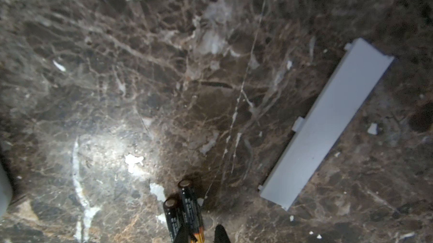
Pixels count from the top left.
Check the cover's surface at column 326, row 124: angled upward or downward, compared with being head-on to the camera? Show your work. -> Normal (right, down, forward): x=0.13, y=0.18, z=-0.97
Result: Down.
